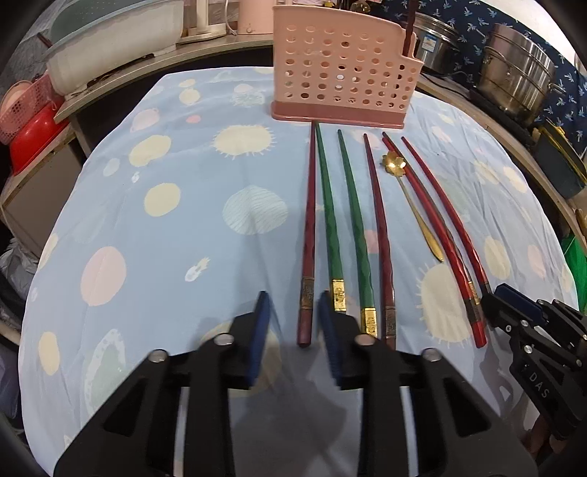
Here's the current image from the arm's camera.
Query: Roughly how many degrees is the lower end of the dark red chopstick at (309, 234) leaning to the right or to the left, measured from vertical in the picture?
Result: 2 degrees left
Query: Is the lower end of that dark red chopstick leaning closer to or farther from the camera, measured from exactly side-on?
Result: Closer
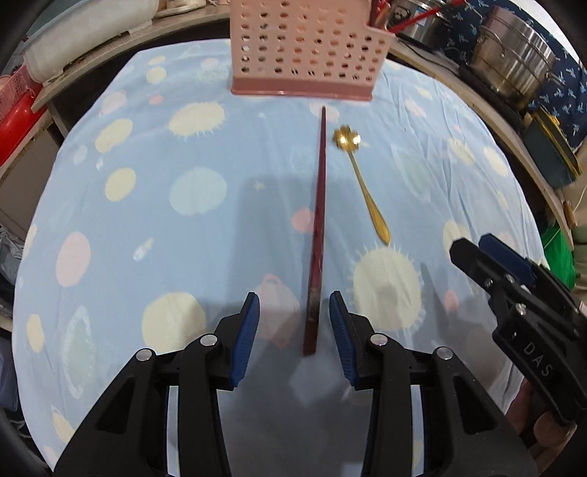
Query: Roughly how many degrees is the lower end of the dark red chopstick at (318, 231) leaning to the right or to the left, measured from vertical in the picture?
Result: 4 degrees left
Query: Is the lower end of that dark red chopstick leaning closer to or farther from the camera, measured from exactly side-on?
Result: Closer
